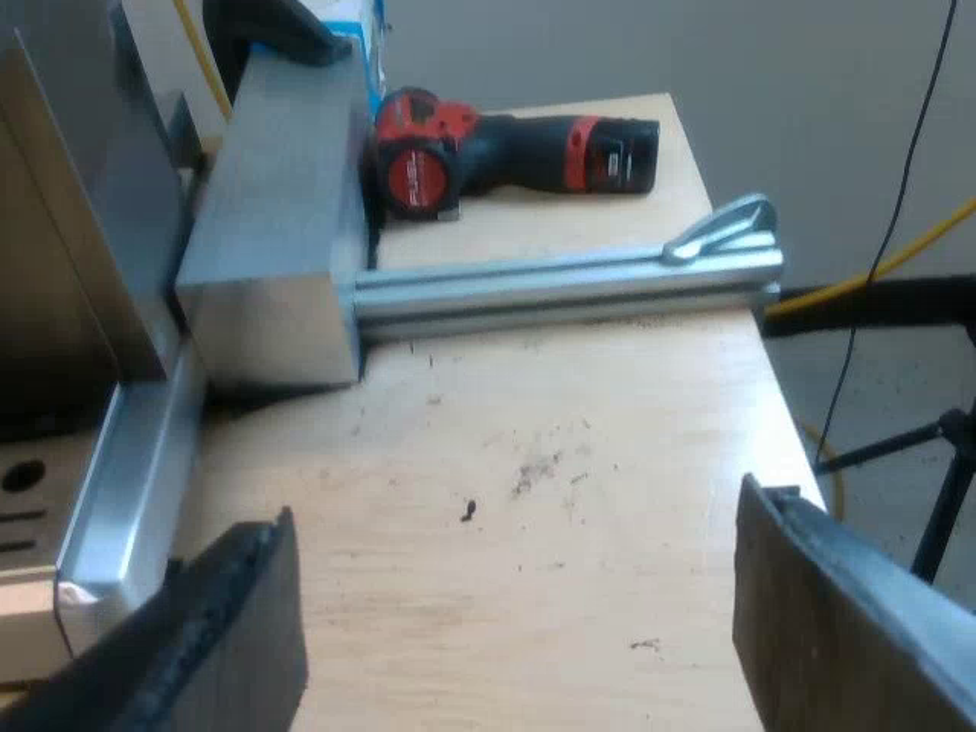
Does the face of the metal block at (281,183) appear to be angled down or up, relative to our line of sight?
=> Up
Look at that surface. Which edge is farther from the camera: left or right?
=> The left edge
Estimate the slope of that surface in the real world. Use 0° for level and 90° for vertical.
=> 1 degree
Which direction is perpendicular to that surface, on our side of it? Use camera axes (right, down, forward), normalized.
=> [-0.08, -0.76, -0.64]
